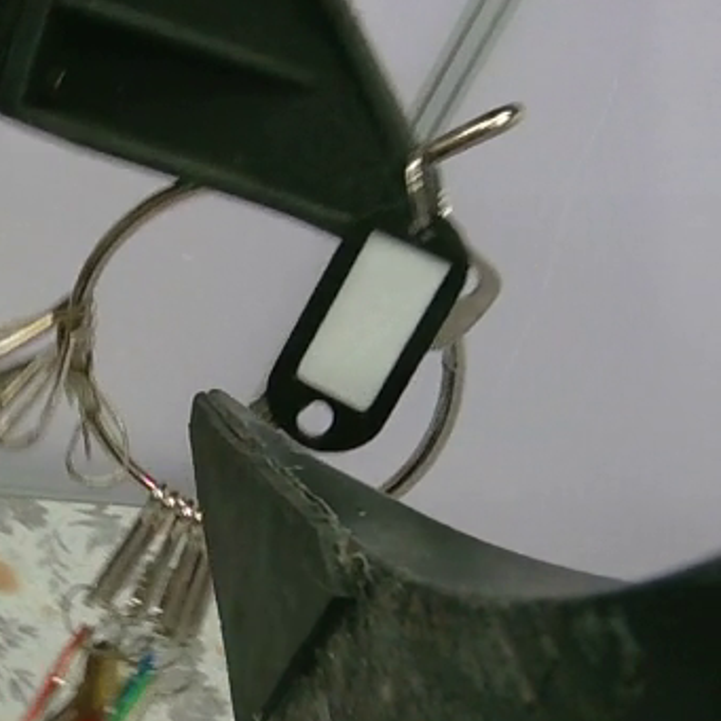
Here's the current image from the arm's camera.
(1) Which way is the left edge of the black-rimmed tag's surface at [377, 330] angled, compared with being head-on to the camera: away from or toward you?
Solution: toward
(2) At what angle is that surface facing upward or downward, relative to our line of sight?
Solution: up by 4 degrees
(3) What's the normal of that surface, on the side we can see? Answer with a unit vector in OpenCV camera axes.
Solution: [0.28, -0.02, -0.96]
